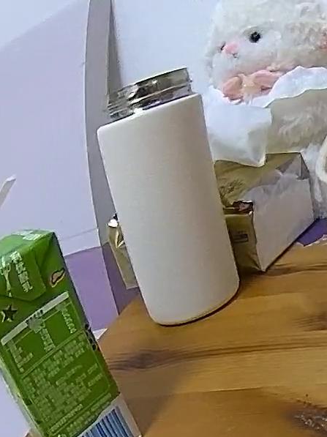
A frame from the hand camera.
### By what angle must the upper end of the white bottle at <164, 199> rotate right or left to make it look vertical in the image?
turn it 13 degrees right

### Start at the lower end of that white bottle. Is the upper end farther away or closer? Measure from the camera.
closer

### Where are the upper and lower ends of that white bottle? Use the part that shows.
<143, 80> and <197, 318>

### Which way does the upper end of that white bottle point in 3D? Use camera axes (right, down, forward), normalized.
[-0.29, -0.92, -0.26]

